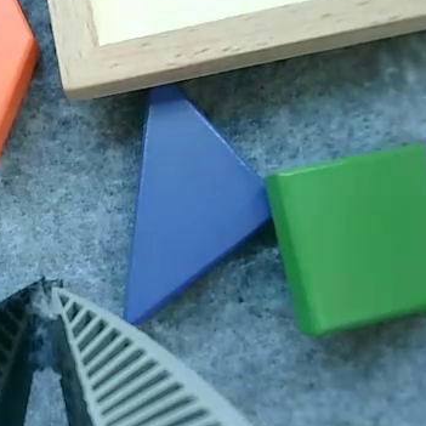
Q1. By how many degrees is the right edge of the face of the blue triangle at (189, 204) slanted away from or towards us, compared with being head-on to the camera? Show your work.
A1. Normal (right, down, forward): (0.01, -0.11, -0.99)
Result: 2 deg towards us

